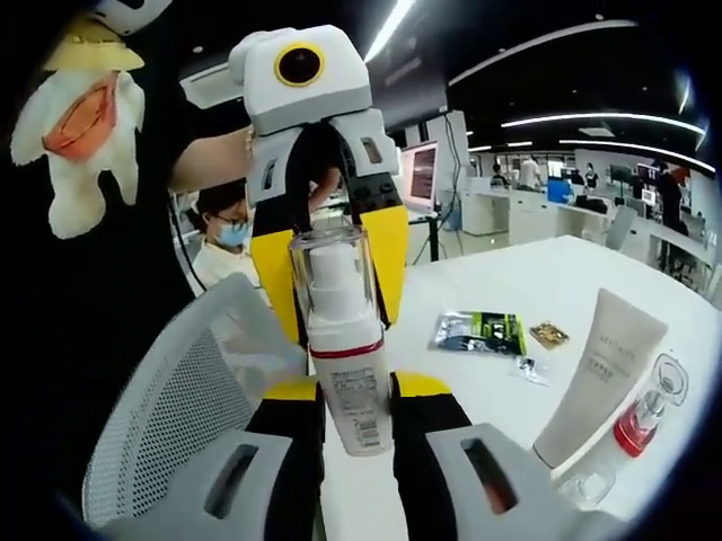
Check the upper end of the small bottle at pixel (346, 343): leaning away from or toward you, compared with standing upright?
Away from me.

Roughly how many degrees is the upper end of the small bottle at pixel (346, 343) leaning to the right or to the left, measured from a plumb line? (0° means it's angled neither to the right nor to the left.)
1 deg to the left.

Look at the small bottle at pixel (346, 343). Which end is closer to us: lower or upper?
The upper end.

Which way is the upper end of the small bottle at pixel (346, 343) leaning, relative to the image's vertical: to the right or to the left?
To the left.

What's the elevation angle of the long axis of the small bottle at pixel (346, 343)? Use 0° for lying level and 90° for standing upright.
80 deg.

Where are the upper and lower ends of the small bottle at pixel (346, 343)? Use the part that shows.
(325, 229) and (372, 455)

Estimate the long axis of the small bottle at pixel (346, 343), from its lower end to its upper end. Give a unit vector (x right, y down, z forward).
[-0.16, -0.97, -0.19]

